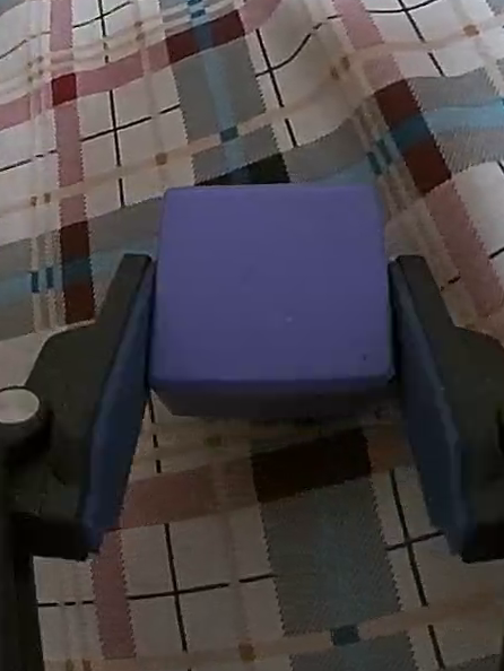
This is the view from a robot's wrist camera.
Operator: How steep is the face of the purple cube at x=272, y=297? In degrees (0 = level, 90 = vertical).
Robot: 16 deg
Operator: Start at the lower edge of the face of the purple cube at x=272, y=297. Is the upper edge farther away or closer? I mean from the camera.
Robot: farther away
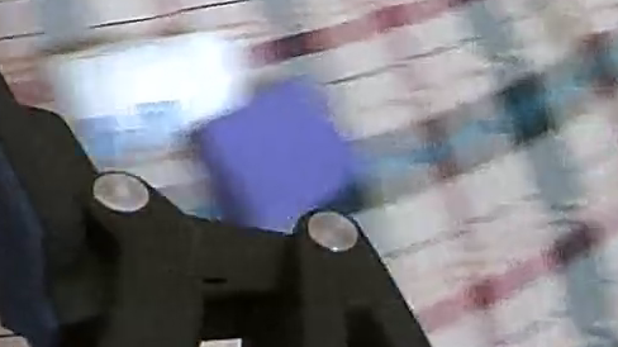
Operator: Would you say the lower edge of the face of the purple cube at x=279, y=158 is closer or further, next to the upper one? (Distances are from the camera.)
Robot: closer
